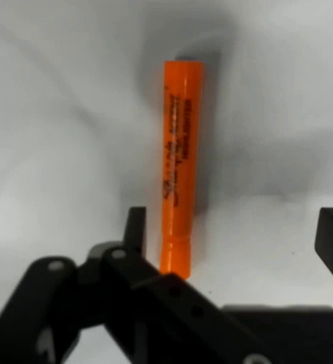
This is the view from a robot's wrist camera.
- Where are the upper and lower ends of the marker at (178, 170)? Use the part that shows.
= (181, 60) and (175, 278)
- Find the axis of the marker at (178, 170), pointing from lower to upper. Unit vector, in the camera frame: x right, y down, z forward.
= x=0.02, y=-0.95, z=-0.31
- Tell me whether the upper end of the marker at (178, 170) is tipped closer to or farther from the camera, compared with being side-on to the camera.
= closer
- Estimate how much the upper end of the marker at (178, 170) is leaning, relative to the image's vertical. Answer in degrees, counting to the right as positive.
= 2
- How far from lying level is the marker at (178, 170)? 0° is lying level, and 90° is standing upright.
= 0 degrees
